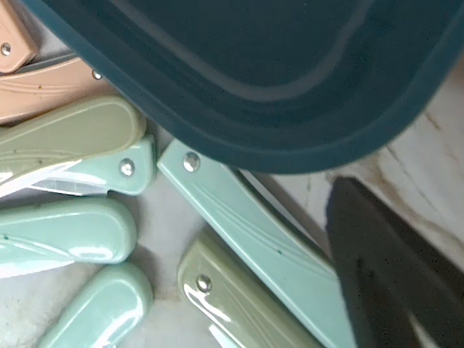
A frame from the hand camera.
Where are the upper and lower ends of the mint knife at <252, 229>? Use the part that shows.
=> <169, 144> and <359, 339>
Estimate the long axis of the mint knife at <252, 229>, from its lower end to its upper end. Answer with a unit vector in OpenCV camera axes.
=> [-0.76, -0.65, -0.05]
